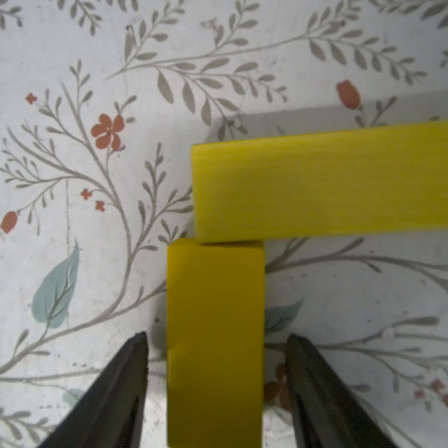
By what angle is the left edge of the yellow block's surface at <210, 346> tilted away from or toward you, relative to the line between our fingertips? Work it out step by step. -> Normal (right, down, forward): [-0.09, 0.13, -0.99]
Line between the fingertips: [1.00, 0.01, 0.01]
Result: away by 6°
